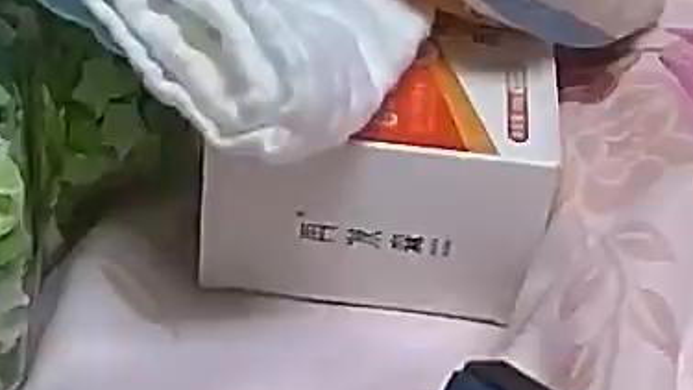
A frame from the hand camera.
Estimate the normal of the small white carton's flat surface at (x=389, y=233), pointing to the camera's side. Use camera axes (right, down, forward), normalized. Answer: [-0.08, 0.47, -0.88]
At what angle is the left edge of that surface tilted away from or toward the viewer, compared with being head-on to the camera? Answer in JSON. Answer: {"direction": "away", "degrees": 3}
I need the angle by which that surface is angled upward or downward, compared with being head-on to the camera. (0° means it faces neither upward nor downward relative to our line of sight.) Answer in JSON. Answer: {"direction": "down", "degrees": 30}
